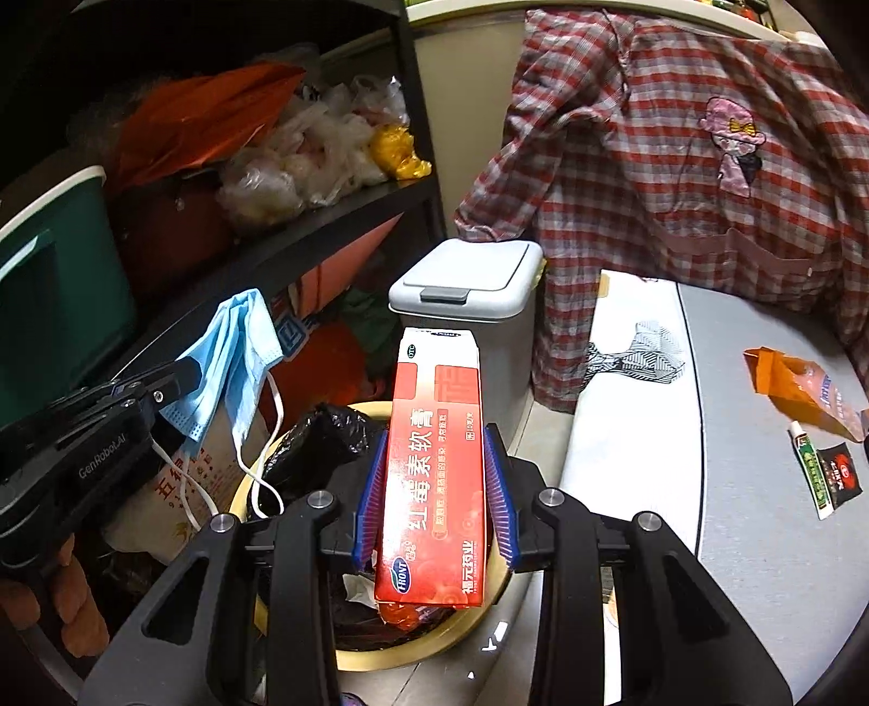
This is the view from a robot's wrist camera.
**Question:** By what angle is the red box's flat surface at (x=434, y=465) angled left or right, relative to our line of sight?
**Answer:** Right by 3 degrees.

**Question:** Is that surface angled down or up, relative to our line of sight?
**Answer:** Up.

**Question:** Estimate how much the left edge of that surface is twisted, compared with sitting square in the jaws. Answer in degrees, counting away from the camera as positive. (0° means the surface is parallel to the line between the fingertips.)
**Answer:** -3

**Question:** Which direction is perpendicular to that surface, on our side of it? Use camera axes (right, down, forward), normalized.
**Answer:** x=0.05, y=-0.63, z=-0.77

